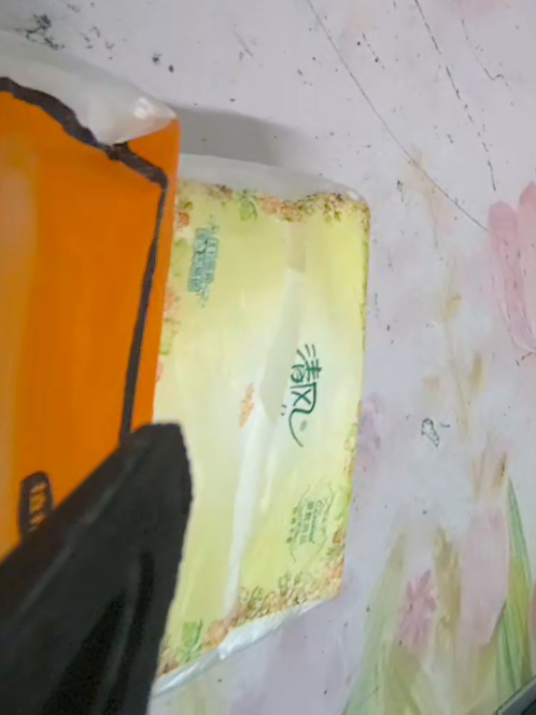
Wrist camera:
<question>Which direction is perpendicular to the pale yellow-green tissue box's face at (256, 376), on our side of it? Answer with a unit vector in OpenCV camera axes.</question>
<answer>[0.68, 0.21, -0.70]</answer>
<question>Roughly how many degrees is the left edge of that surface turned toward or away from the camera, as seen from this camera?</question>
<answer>44° toward</answer>
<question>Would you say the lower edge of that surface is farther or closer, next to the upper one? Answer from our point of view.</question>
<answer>Farther</answer>
